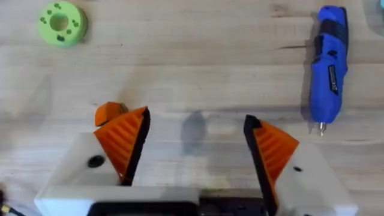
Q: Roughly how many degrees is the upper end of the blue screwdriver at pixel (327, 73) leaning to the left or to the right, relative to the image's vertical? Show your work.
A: Ends: upper (336, 4); lower (320, 135)
Result: 7 deg to the right
